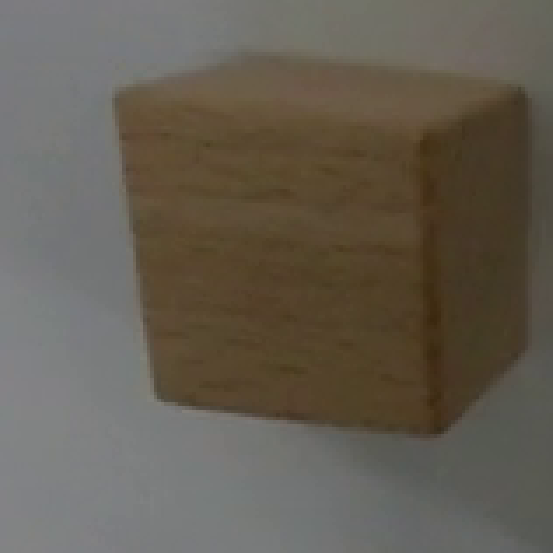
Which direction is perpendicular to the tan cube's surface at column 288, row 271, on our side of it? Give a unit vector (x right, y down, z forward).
[-0.42, 0.23, -0.88]

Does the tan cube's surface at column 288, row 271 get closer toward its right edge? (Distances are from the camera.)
Yes

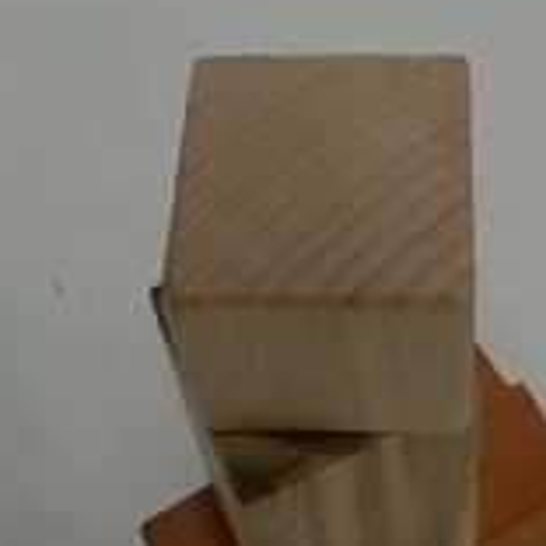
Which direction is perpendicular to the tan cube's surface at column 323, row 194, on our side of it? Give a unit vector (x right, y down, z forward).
[-0.11, -0.45, -0.89]

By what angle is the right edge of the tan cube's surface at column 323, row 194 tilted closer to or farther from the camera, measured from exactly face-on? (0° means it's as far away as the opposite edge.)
Closer by 5 degrees

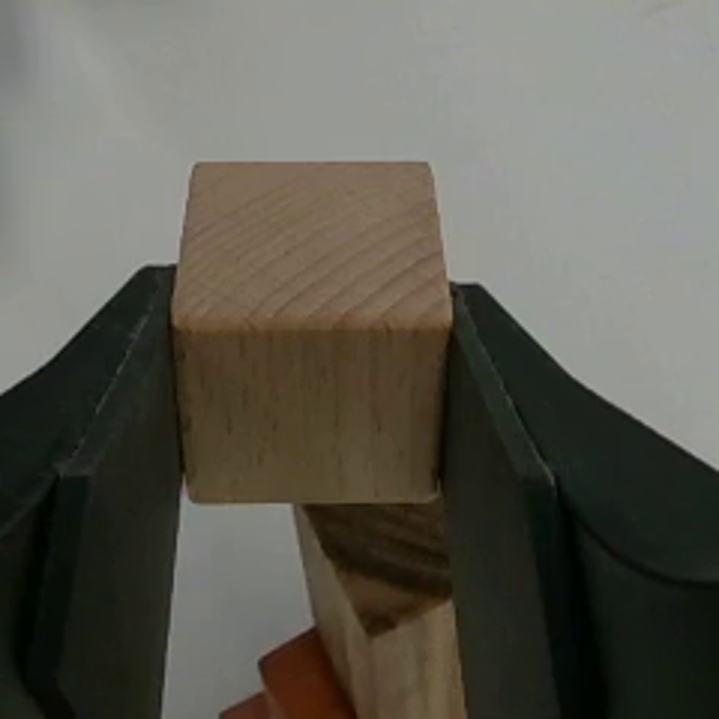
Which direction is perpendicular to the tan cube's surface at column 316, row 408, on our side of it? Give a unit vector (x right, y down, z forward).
[0.02, 0.69, -0.72]

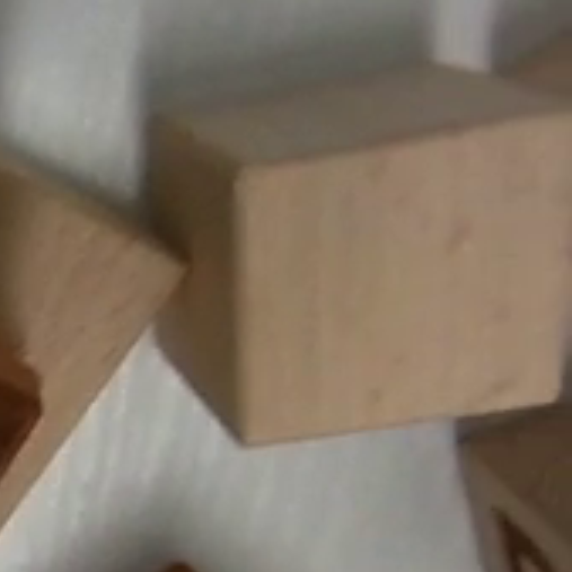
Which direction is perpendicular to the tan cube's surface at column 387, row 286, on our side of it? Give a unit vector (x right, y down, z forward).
[0.30, 0.24, -0.92]

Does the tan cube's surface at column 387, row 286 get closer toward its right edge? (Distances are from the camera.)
No

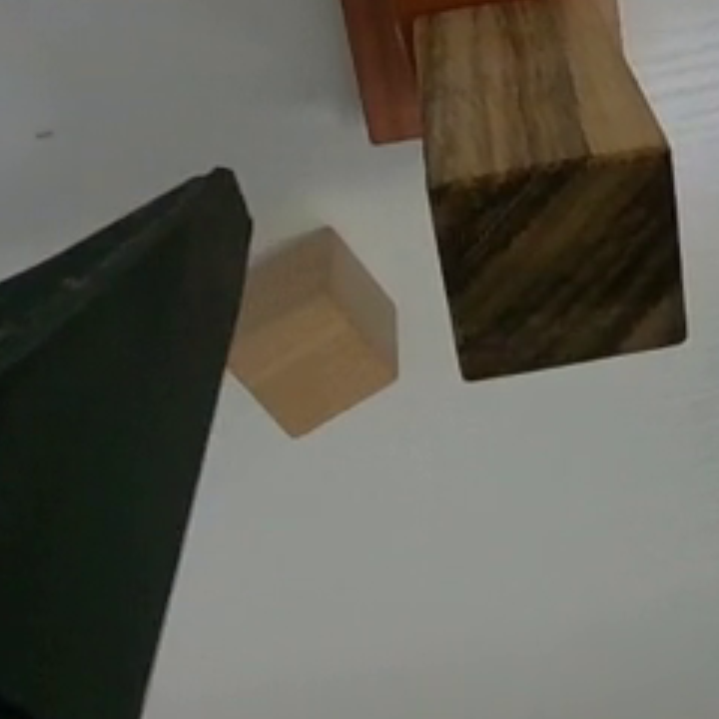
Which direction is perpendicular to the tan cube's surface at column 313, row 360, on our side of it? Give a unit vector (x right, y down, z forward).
[-0.01, 0.57, -0.82]

